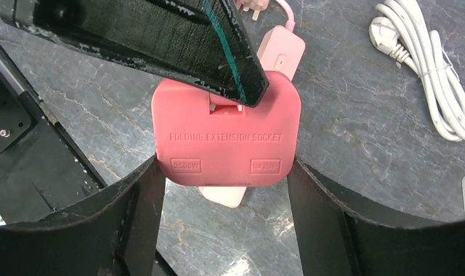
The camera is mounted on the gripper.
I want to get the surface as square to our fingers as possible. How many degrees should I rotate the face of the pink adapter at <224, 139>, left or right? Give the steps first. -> Normal (right, down, forward): x=0.02, y=0.45, z=-0.89
Fingers: x=-0.01, y=-0.79, z=0.61
Result: turn it 1 degree left
